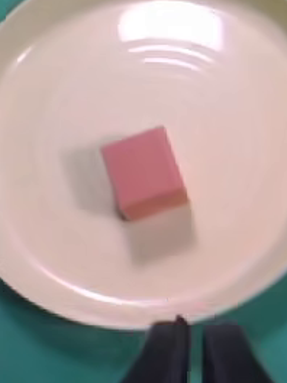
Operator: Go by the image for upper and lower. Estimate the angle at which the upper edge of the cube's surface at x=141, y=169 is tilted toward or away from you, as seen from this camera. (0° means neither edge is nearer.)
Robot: 15 degrees away from me
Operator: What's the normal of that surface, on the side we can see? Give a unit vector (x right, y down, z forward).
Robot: [-0.15, -0.22, -0.96]
